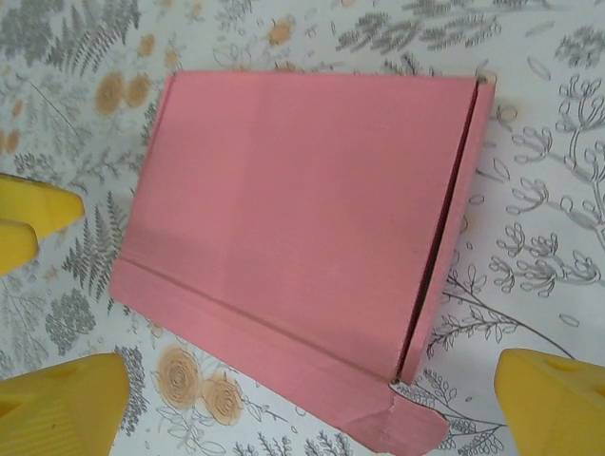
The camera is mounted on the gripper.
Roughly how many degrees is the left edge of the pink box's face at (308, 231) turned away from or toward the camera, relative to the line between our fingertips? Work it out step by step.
Normal (right, down, forward): [-0.49, -0.17, -0.86]
Line between the fingertips: [1.00, -0.02, -0.01]
Result: Away by 28 degrees.
